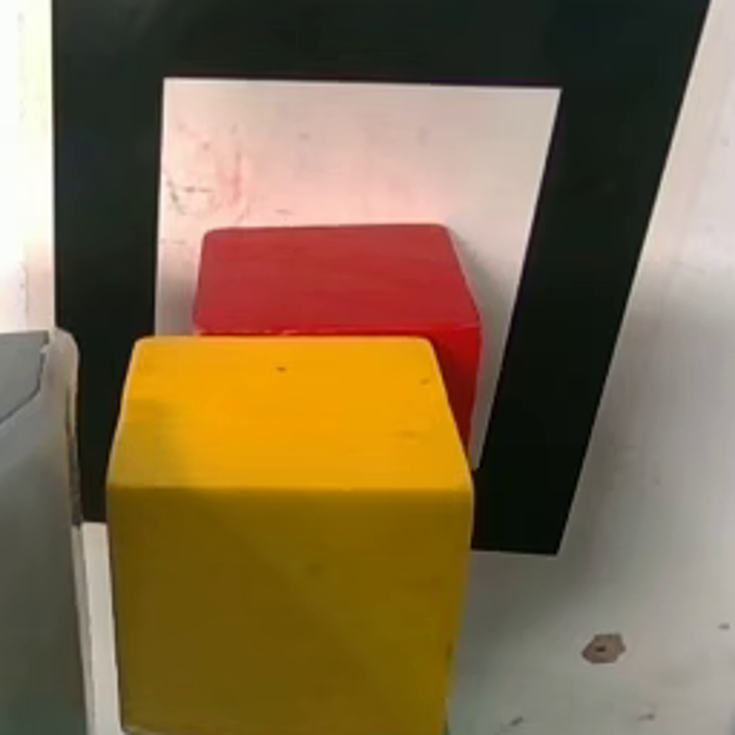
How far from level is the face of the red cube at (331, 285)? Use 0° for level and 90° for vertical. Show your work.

Normal (right, down, forward): (0.05, -0.87, -0.50)
Up: (0.09, 0.46, -0.88)
Result: 87 deg

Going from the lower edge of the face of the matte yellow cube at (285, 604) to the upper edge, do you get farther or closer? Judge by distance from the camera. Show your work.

Normal (right, down, forward): (0.07, 0.34, -0.94)
Result: closer

